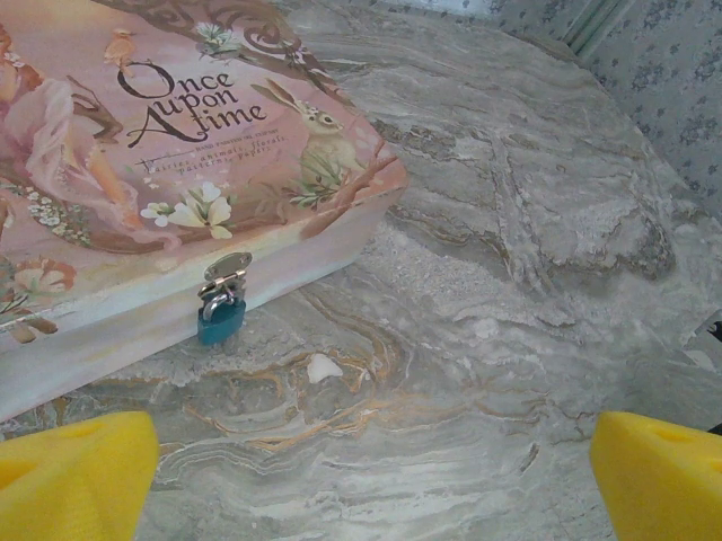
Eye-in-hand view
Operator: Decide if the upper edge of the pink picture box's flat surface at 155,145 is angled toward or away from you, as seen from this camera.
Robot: Away
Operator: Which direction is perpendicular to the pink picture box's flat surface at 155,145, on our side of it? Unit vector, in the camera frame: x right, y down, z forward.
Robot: [0.34, -0.52, -0.78]
